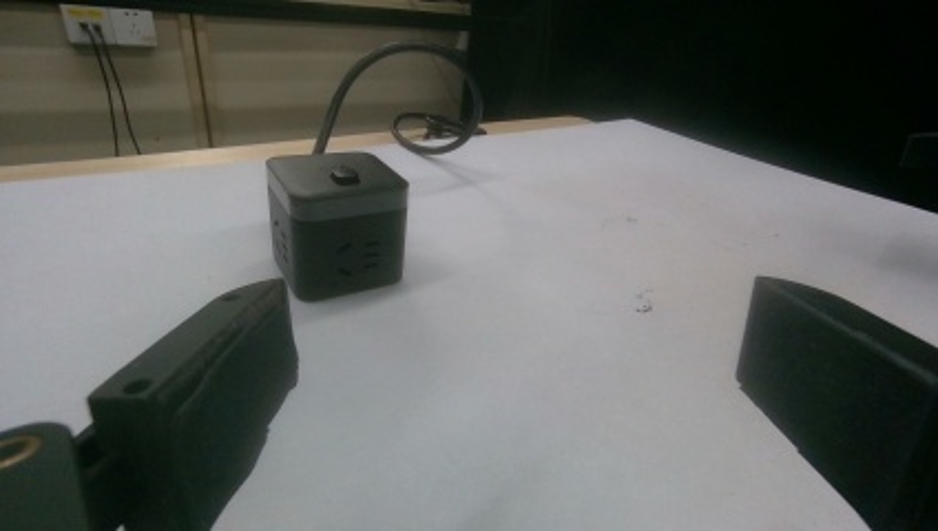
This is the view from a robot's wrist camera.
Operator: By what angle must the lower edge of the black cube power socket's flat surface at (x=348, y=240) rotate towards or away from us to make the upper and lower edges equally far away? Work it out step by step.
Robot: Normal (right, down, forward): x=0.52, y=0.49, z=-0.70
Result: Turn it 28° towards us
